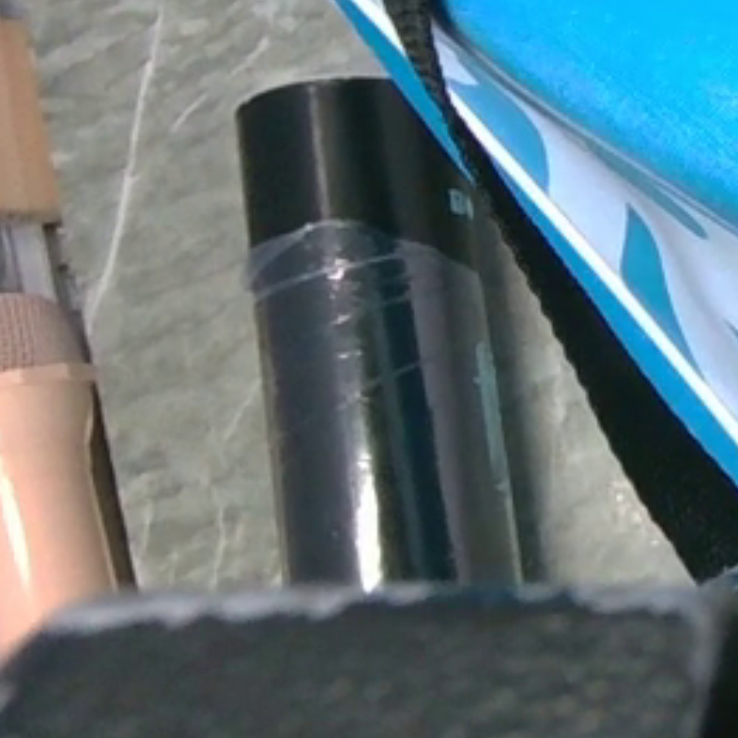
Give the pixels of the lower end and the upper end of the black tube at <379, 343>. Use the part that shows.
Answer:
<415, 607> and <344, 79>
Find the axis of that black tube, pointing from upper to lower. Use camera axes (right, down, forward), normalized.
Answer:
x=0.14, y=0.98, z=-0.14
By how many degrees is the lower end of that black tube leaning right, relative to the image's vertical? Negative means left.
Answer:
8
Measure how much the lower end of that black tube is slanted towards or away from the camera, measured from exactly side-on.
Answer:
9° towards.
